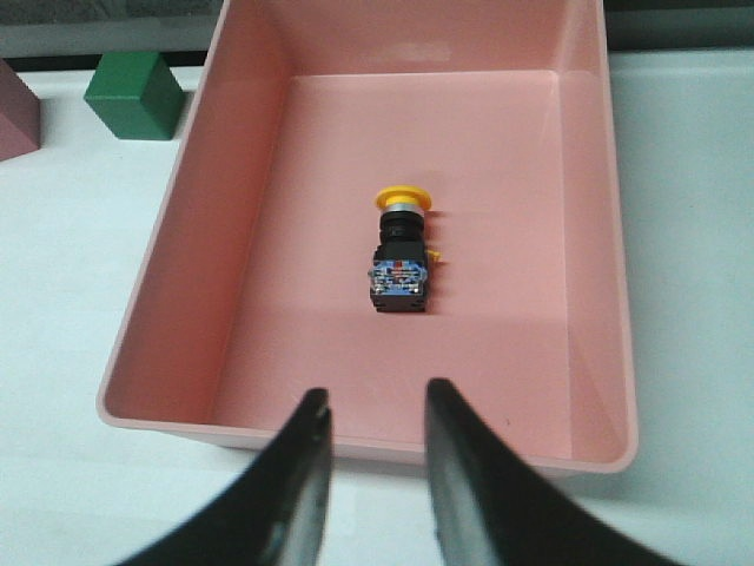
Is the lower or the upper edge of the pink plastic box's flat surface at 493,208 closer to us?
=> lower
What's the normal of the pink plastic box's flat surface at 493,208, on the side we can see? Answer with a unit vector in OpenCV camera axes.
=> [-0.12, -0.44, -0.89]
